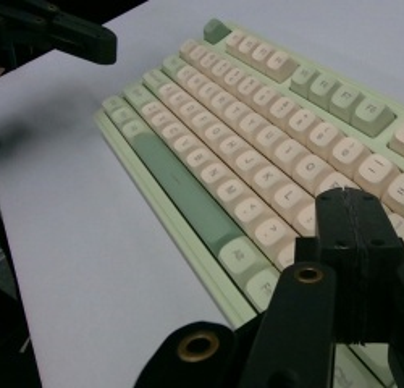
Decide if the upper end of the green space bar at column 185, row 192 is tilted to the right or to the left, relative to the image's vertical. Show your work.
Ends: upper column 137, row 134; lower column 229, row 245
Result: left
